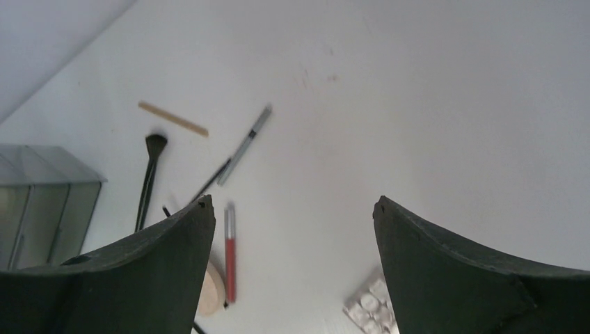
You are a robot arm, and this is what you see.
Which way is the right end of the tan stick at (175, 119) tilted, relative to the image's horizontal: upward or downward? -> downward
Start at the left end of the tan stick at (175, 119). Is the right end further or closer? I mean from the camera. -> closer
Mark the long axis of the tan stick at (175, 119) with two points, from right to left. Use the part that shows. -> (208, 134) and (138, 103)
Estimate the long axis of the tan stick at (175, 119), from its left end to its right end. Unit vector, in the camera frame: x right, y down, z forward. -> [0.85, 0.37, -0.39]
